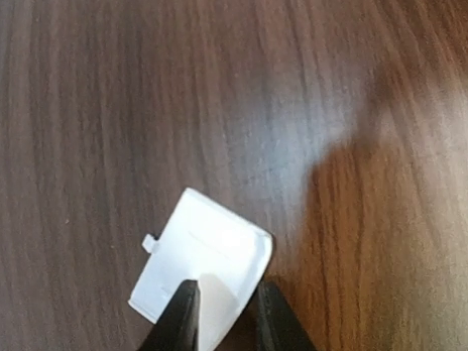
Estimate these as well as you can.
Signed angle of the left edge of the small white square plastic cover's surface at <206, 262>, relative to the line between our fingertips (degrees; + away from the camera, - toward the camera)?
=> 19
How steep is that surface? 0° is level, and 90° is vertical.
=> 2°
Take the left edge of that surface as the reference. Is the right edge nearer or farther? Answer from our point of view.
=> Nearer
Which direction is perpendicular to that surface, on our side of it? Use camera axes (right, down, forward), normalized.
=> (-0.31, -0.05, -0.95)
